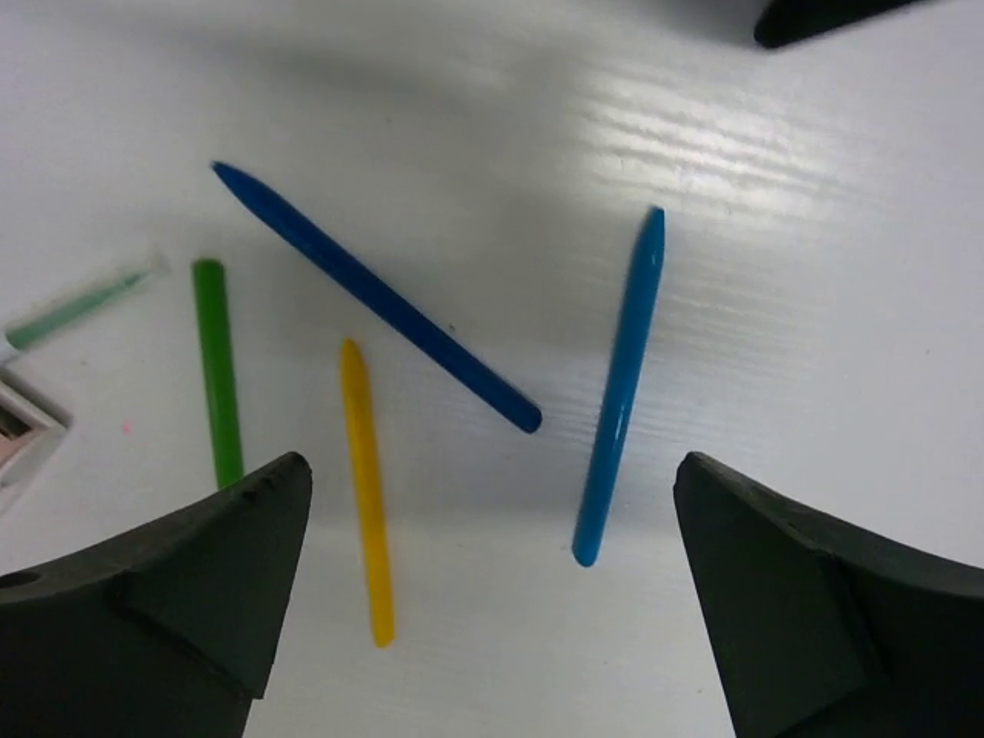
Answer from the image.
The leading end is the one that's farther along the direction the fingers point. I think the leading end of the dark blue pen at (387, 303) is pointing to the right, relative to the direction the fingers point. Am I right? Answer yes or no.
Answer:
no
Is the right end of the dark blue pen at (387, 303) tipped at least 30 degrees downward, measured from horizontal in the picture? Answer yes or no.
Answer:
yes
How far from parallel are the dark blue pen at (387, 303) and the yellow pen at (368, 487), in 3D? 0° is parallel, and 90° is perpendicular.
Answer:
48 degrees
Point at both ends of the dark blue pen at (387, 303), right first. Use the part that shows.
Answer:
(538, 427) and (215, 162)
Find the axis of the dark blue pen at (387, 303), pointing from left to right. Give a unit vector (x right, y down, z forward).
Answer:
(0.75, 0.62, 0.20)
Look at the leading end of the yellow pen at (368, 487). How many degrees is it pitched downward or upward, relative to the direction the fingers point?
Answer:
up by 64 degrees
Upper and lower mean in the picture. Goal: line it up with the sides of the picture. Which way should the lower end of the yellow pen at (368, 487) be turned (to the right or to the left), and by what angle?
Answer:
turn it left by 7 degrees
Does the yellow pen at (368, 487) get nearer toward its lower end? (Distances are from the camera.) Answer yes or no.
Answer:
no
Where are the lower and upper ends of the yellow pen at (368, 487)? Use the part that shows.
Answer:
(387, 646) and (351, 340)
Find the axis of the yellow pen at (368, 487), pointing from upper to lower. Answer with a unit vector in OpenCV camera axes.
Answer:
(0.02, 0.93, 0.37)
